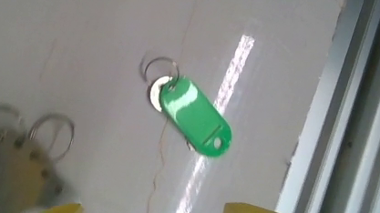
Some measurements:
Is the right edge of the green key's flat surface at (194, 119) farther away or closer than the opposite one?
farther away
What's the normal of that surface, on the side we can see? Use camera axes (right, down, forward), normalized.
[0.41, -0.05, -0.91]
